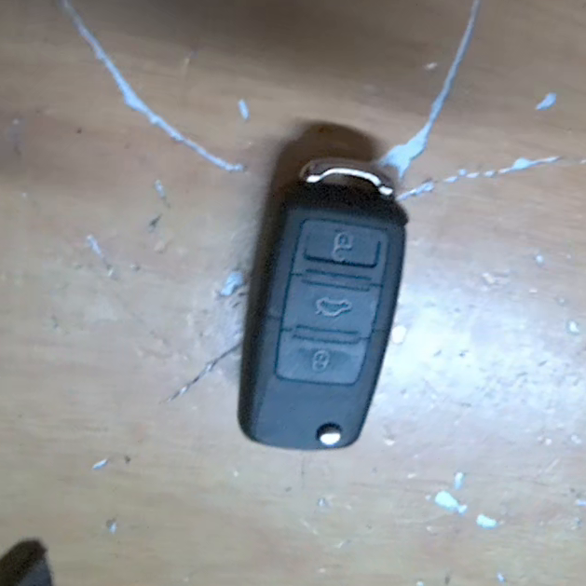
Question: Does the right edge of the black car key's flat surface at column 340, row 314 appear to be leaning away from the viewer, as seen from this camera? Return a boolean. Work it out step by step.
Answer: Normal (right, down, forward): x=0.08, y=0.44, z=-0.89
Result: true

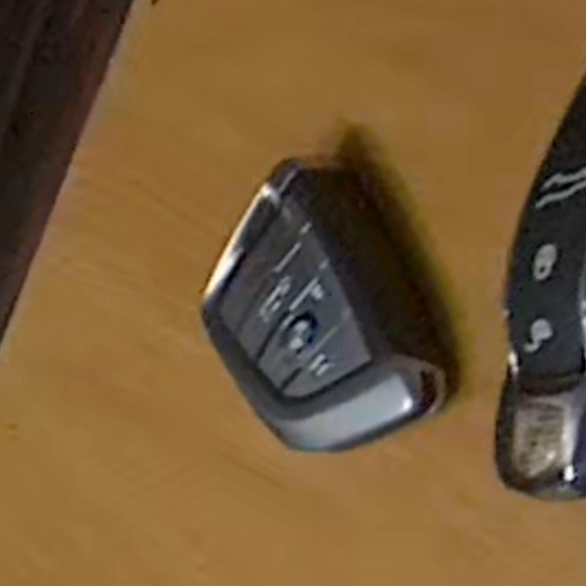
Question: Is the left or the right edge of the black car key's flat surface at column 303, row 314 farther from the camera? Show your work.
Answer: Normal (right, down, forward): x=-0.83, y=-0.10, z=-0.55
Result: left

